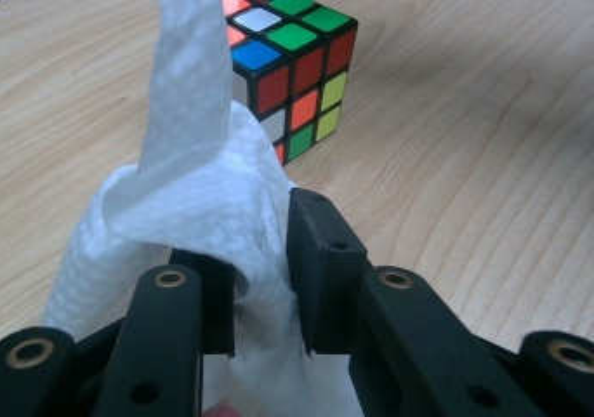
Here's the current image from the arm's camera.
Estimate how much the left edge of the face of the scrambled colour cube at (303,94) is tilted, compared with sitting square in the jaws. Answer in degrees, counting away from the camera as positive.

-38

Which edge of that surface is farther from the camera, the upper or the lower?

the lower edge

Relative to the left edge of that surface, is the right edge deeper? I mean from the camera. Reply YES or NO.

YES

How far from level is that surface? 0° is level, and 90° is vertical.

89 deg

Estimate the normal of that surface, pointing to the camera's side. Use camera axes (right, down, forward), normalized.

[0.71, 0.59, -0.39]

